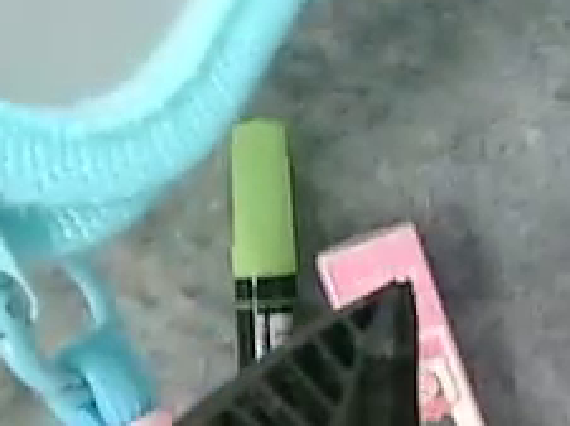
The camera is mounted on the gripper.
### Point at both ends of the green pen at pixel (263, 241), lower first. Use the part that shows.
(268, 365) and (258, 119)

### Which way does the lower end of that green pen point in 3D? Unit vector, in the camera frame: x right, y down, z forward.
(0.05, 0.99, -0.15)

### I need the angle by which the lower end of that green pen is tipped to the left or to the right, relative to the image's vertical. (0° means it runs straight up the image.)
2 degrees right

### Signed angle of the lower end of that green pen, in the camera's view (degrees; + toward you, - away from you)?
8

